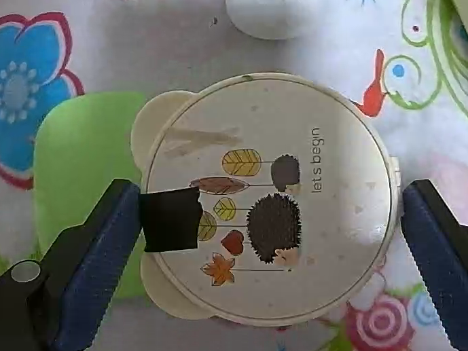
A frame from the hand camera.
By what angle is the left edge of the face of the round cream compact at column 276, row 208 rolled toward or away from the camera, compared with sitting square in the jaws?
4° away
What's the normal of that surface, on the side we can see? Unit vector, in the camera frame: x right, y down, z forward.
[-0.16, -0.04, -0.99]
